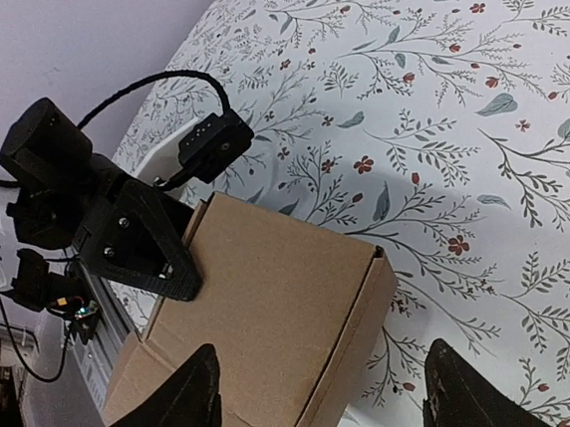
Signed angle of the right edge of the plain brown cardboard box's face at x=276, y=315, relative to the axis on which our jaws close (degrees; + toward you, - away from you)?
19
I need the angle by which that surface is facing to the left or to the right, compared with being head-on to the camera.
left by 26 degrees
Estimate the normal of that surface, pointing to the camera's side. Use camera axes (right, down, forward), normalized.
x=-0.41, y=-0.36, z=-0.84
